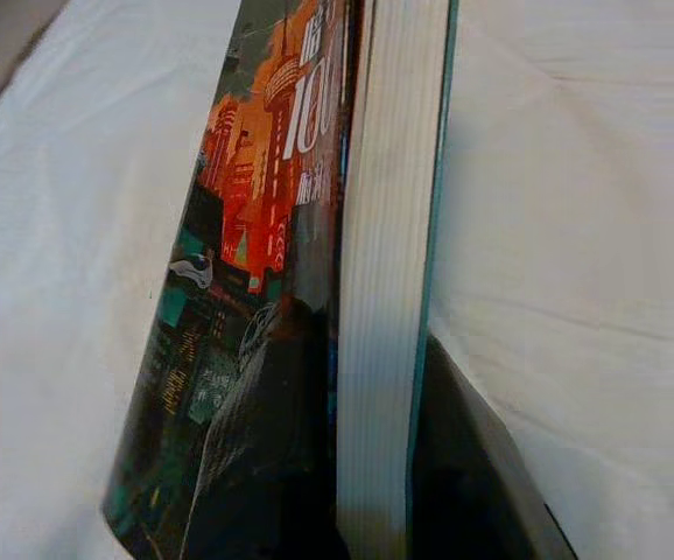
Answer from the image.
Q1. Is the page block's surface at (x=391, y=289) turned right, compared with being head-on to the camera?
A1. yes

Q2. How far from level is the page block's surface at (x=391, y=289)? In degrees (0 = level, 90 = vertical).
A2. 32 deg

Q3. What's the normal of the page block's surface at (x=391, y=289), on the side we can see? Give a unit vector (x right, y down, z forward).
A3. (0.20, -0.03, -0.98)

